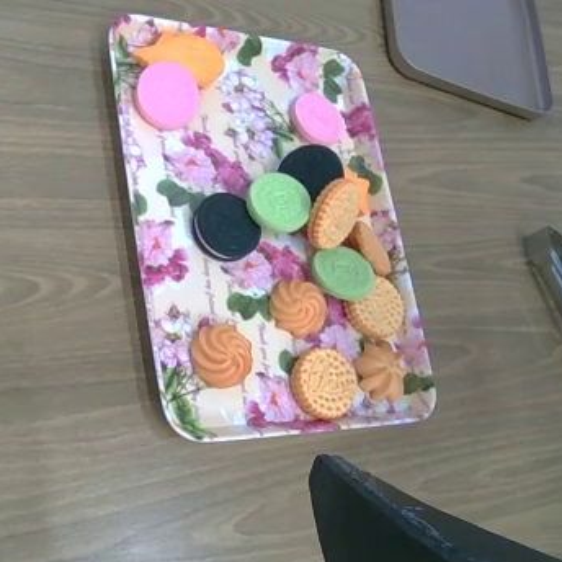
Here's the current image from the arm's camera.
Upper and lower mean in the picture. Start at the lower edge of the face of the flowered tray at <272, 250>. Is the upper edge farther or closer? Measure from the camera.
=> Farther.
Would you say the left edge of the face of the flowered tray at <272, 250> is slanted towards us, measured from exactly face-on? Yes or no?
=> Yes.
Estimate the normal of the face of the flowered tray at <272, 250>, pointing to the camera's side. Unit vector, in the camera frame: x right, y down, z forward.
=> [0.54, -0.36, -0.76]
